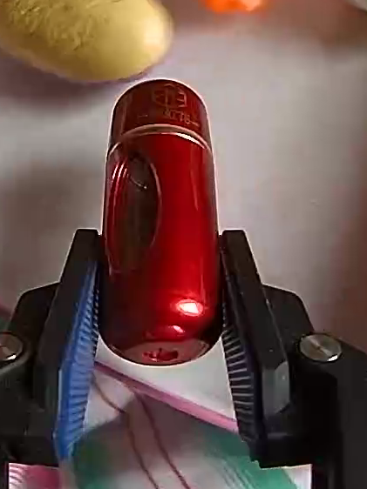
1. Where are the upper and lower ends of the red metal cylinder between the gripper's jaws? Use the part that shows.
(160,79) and (162,365)
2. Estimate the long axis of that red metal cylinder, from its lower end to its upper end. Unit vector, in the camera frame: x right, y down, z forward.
(-0.03, -0.91, 0.42)
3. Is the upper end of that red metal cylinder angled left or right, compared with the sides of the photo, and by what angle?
0°
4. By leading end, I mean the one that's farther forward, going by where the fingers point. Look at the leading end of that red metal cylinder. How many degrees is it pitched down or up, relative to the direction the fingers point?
35° up
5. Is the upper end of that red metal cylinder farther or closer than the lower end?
farther
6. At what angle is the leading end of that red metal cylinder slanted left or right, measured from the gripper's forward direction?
0°
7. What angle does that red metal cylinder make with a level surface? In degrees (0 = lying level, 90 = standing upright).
11°
